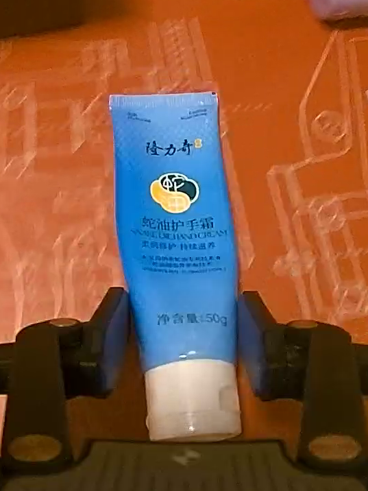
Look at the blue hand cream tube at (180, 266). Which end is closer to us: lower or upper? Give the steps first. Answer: Ends: upper (165, 90); lower (195, 441)
Axis, lower to upper (right, down, forward): x=-0.08, y=-0.93, z=0.35
Result: lower
